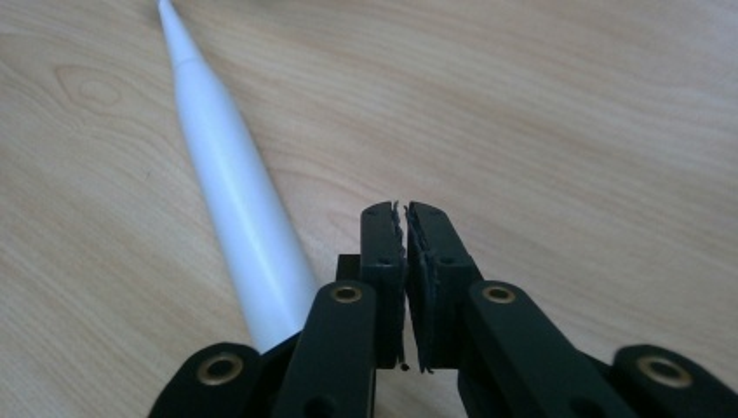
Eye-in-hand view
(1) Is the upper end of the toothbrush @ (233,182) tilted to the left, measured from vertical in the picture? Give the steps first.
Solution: Ends: upper (164,0); lower (293,338)
Result: Yes.
